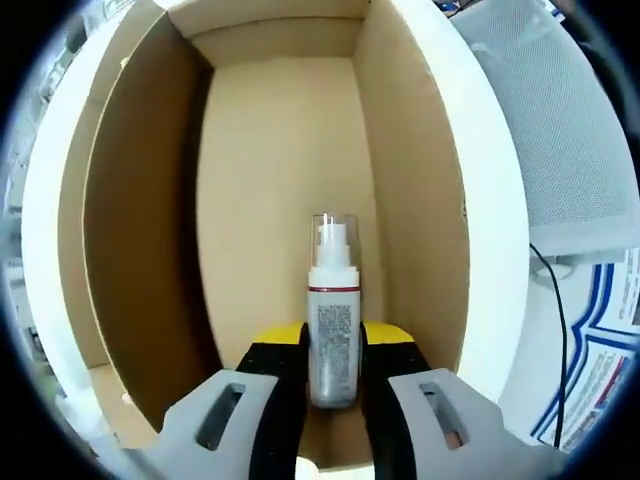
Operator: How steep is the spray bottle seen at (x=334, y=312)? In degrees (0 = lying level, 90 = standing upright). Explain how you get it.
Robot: Ends: lower (x=333, y=407); upper (x=333, y=214)
Axis, upper to lower (right, down, forward): [-0.02, 0.95, -0.32]
Up: [0.10, 0.01, -0.99]
Result: 19 degrees
